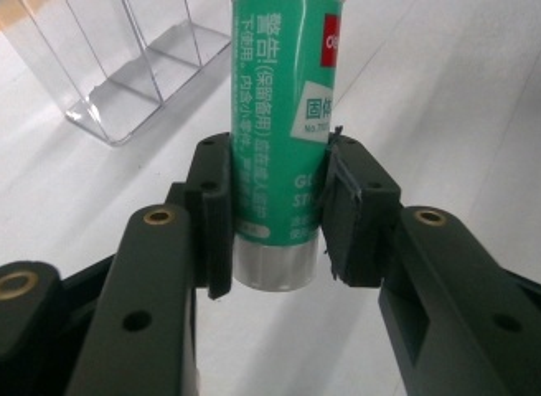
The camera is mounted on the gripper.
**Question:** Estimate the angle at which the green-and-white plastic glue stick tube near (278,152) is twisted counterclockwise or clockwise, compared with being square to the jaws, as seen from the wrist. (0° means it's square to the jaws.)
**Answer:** 0°

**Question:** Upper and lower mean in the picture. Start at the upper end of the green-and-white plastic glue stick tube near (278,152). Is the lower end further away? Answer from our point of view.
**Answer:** yes

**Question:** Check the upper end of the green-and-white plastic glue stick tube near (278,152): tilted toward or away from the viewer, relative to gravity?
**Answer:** away

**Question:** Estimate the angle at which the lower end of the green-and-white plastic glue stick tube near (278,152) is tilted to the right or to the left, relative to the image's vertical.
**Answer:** left by 1°

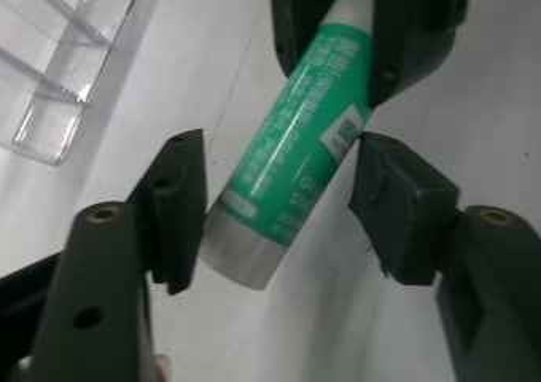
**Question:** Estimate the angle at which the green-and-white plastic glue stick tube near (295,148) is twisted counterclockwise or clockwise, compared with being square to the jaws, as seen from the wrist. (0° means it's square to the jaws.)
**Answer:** CW by 29°

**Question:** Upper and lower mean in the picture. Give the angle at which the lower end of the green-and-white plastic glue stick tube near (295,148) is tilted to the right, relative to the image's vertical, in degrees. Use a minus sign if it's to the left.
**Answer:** -28

